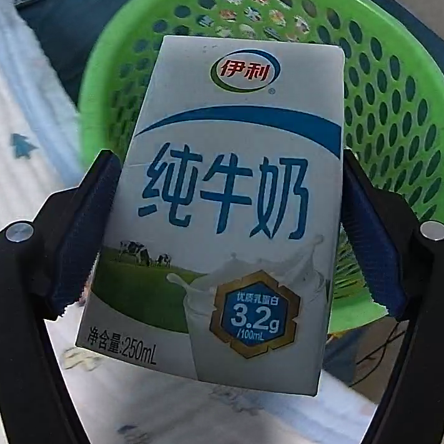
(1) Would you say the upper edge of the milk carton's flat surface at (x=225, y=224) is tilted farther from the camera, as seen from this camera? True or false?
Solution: True.
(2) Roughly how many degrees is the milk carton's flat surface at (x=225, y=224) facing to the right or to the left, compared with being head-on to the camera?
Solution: Left by 5 degrees.
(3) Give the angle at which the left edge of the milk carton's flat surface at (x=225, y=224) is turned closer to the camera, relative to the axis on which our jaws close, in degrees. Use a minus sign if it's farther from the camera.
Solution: -5
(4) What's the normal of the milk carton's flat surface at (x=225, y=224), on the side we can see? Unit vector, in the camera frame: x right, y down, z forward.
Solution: (-0.08, -0.25, -0.96)
